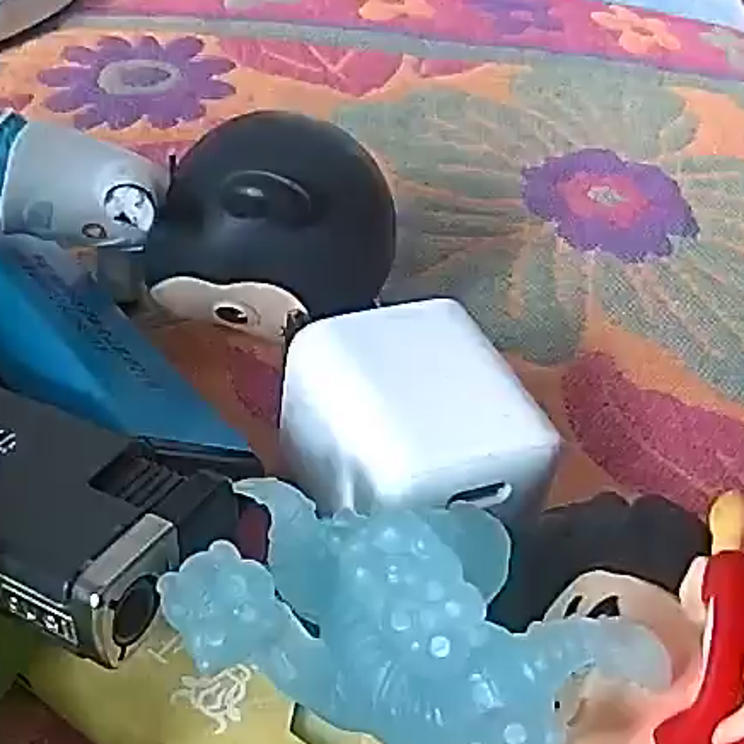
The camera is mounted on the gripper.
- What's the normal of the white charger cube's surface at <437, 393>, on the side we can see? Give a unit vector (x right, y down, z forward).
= x=0.11, y=-0.70, z=-0.70
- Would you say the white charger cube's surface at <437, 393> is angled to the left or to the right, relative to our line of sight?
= right
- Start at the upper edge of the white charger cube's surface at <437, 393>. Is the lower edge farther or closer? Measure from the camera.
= closer
